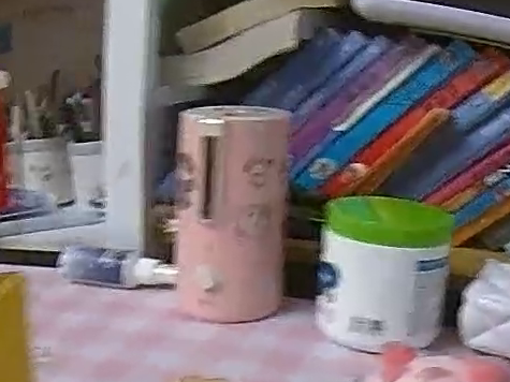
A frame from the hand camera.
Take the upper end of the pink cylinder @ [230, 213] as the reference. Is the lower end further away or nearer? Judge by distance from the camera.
further away
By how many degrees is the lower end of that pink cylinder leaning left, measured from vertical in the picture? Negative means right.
0
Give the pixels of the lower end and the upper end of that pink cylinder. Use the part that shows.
[231, 322] and [232, 106]
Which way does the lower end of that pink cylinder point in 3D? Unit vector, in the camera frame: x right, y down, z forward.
[0.00, 0.98, 0.22]
